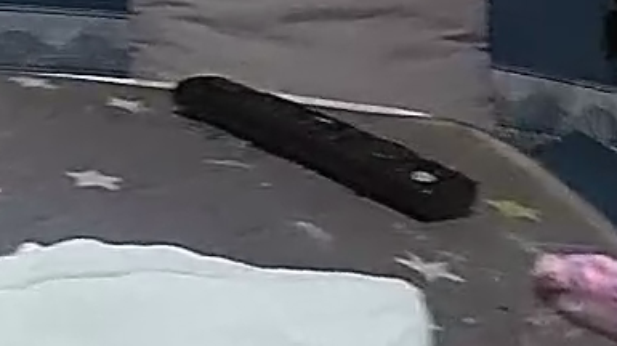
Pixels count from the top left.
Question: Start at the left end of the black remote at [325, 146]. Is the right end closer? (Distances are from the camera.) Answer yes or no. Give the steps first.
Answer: Ends: right [470, 215]; left [177, 82]
Axis, left to right (right, down, forward): (0.72, 0.33, -0.61)
Result: yes

